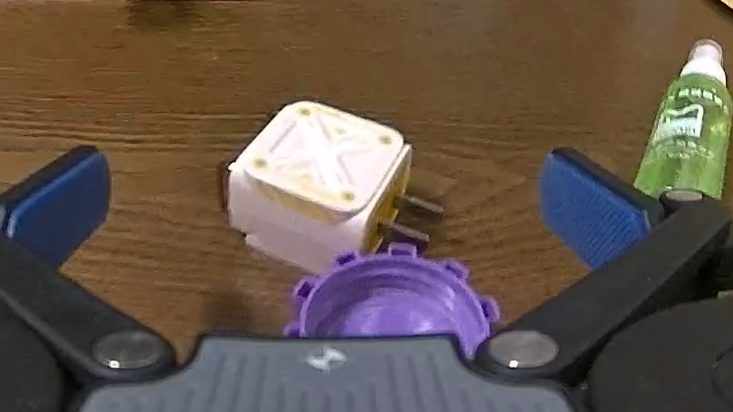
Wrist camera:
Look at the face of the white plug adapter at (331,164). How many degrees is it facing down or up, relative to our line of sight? 44° up
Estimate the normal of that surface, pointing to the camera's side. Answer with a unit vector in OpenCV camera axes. (0.09, -0.65, -0.75)
